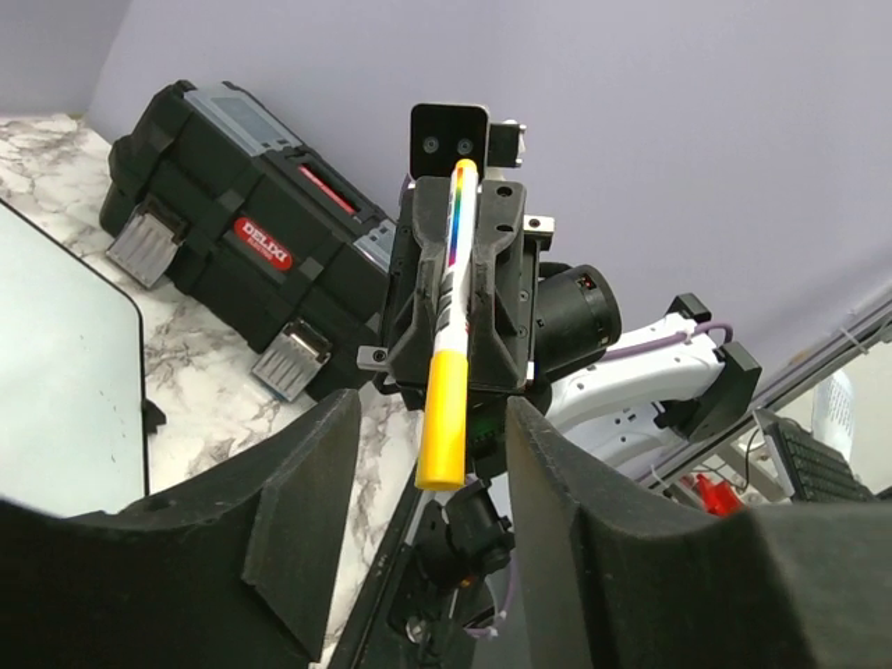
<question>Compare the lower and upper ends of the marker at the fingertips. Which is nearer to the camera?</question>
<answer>the lower end</answer>
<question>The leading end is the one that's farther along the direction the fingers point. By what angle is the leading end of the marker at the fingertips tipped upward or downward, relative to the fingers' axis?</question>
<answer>upward by 1 degree</answer>
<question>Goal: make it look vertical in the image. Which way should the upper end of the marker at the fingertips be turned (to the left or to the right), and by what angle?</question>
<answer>turn it to the left by 5 degrees</answer>
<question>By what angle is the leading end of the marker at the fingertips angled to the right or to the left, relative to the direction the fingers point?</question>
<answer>to the right by 4 degrees</answer>
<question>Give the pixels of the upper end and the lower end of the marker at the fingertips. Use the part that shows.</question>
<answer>(466, 159) and (438, 490)</answer>
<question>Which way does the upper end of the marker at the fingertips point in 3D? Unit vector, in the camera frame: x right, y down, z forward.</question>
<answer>x=0.07, y=-0.77, z=0.64</answer>
